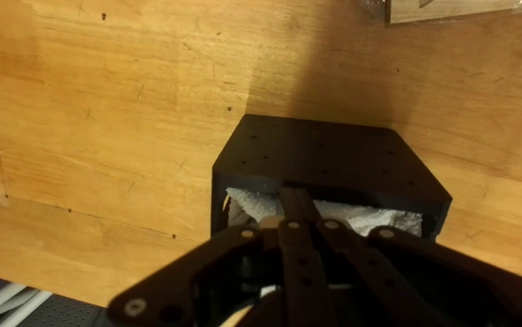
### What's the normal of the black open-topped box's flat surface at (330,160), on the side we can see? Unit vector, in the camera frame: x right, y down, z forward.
x=0.08, y=-0.91, z=-0.40

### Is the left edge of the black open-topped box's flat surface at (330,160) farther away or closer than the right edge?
closer

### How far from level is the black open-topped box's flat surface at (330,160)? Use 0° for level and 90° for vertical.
89°

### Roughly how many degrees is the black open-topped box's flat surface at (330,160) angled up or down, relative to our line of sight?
up by 68°

